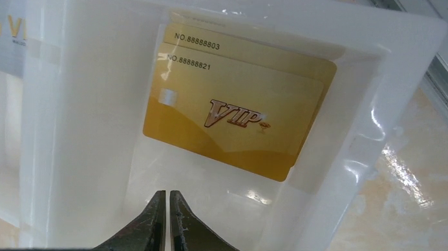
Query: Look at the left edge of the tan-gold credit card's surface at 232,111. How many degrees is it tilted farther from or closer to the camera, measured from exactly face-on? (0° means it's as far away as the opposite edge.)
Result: Farther by 10 degrees.
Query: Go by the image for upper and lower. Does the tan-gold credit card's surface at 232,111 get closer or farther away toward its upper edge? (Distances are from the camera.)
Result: Closer.
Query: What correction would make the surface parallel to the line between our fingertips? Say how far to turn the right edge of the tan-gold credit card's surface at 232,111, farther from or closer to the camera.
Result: Turn it farther from the camera by 21 degrees.
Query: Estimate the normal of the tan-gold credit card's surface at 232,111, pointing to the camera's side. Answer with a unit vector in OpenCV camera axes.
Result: [-0.20, 0.21, -0.96]
